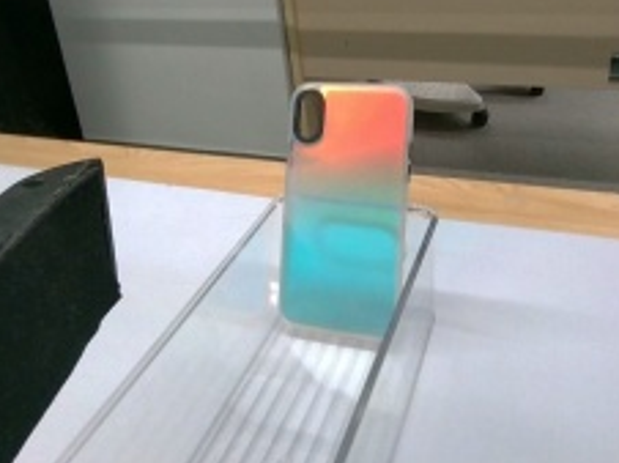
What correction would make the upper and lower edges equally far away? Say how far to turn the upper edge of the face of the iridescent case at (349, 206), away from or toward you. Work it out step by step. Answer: Normal (right, down, forward): x=-0.33, y=0.14, z=-0.93
Result: Turn it 6 degrees away from me.
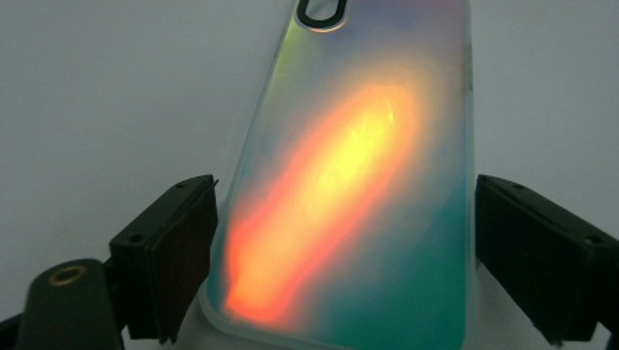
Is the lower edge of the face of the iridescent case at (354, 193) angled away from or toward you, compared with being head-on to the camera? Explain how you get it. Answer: Normal (right, down, forward): x=0.02, y=-0.37, z=-0.93
Result: Toward me.
